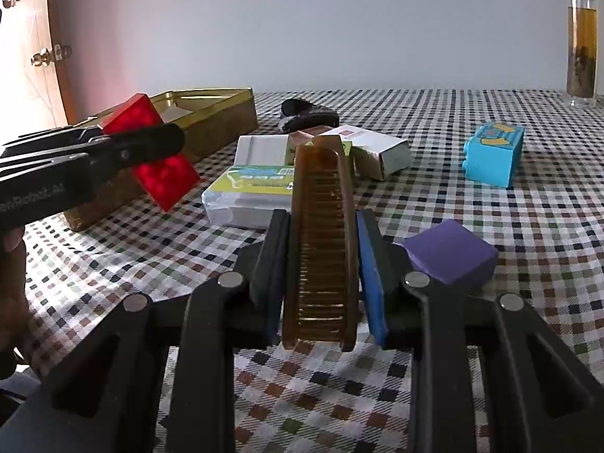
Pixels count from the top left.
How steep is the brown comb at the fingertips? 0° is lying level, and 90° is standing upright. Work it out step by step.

Ends: upper (322, 135); lower (322, 351)
Axis, lower to upper (right, down, forward): x=0.04, y=-0.84, z=0.54
Up: x=-0.12, y=-0.80, z=-0.58
Result: 21°

